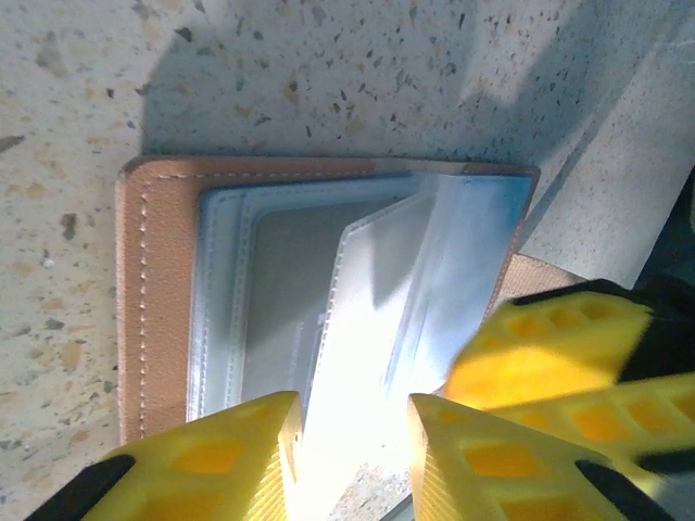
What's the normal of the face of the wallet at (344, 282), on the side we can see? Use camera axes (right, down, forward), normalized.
[0.71, 0.38, -0.59]
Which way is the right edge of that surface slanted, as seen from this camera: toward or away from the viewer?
away
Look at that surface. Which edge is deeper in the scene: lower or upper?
lower
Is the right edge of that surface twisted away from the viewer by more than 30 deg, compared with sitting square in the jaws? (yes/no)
yes
